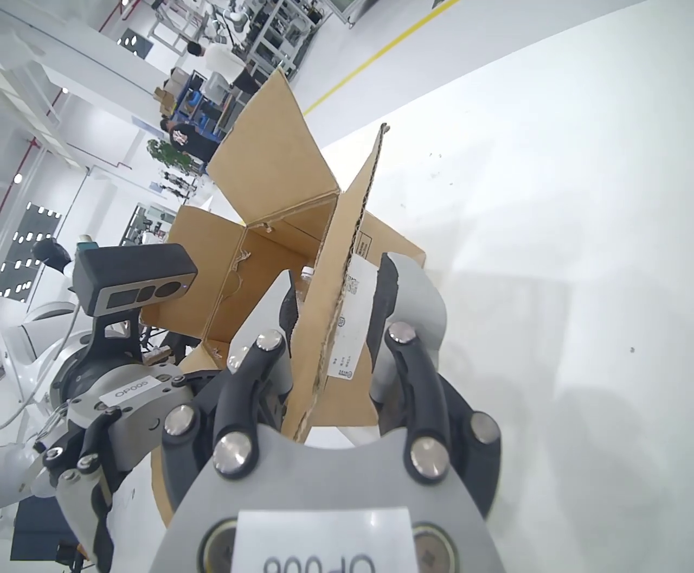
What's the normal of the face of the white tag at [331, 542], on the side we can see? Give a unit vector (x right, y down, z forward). [0.07, -0.78, -0.62]
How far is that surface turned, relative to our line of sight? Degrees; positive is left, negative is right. -2
